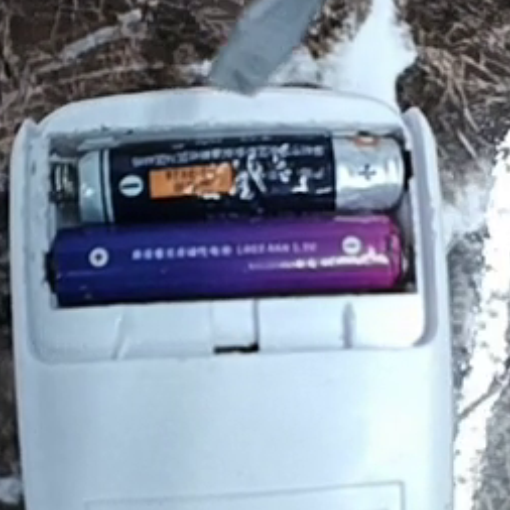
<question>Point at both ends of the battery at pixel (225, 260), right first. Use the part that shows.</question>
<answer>(404, 253) and (47, 271)</answer>
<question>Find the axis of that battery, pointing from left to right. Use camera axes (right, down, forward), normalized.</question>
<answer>(0.99, -0.05, 0.09)</answer>
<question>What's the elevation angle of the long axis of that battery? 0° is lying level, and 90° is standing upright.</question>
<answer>3°</answer>
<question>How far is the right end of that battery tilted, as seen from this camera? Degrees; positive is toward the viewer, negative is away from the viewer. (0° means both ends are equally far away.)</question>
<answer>-3</answer>
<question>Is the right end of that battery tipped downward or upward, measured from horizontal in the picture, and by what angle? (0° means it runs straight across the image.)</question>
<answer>Up by 3°</answer>
